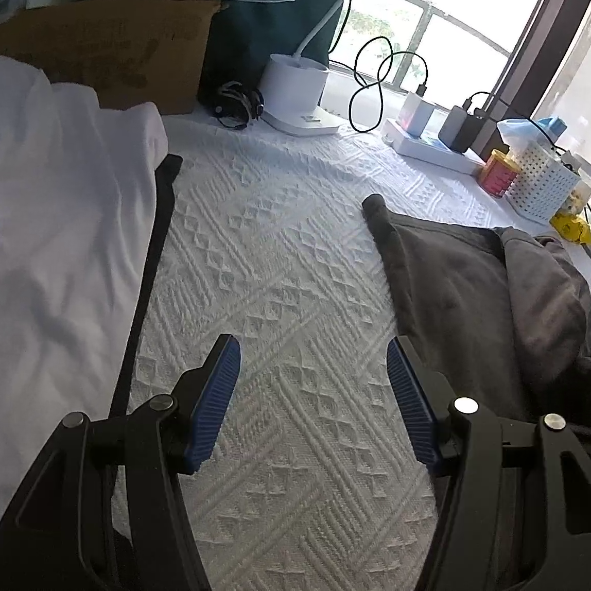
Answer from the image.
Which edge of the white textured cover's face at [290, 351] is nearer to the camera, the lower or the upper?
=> the lower edge
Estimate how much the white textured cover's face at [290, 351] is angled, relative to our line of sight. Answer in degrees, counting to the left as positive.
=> -17
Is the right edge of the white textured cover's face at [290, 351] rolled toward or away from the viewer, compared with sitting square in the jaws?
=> away from the viewer
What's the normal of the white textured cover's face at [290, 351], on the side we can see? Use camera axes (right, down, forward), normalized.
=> (0.28, -0.56, -0.78)
